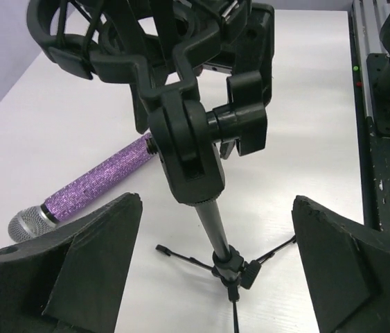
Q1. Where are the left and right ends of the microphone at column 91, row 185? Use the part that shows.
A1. column 12, row 239 and column 156, row 142

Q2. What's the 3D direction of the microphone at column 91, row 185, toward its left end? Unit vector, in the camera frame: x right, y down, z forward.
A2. (-0.76, 0.58, -0.28)

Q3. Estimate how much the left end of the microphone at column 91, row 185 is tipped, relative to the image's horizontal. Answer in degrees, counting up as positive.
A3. -34

